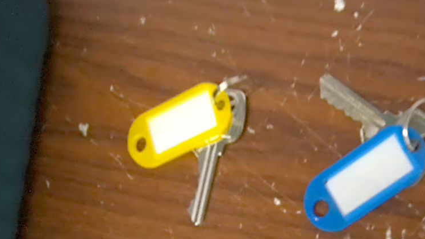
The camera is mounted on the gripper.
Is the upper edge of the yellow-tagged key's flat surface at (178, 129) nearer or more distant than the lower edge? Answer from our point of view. more distant
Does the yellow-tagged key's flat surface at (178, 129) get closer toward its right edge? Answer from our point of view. yes
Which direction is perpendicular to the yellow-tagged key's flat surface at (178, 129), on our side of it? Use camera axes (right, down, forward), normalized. x=-0.40, y=-0.29, z=-0.87
